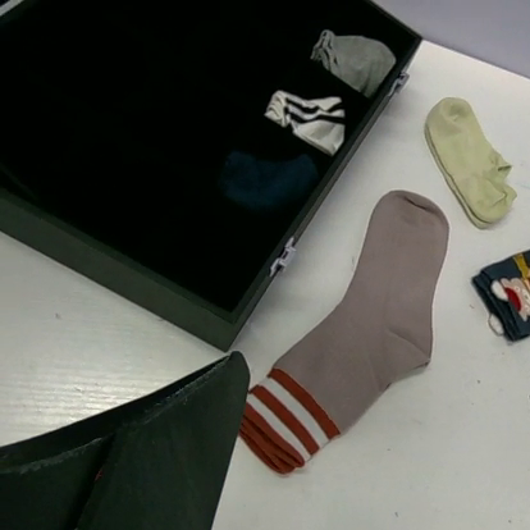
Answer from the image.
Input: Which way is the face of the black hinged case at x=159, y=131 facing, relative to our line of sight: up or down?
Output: up
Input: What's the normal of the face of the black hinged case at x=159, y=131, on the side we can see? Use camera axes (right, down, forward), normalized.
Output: x=0.25, y=-0.30, z=-0.92
